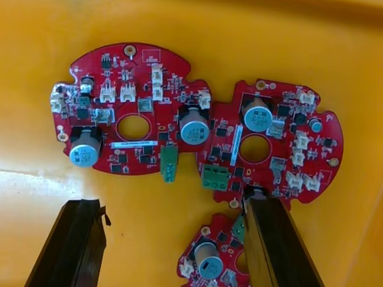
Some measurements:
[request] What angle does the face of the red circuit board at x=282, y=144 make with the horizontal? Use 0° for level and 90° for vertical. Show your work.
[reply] Normal (right, down, forward): x=-0.05, y=0.47, z=-0.88
Up: x=0.12, y=0.50, z=-0.86
Result: 9°
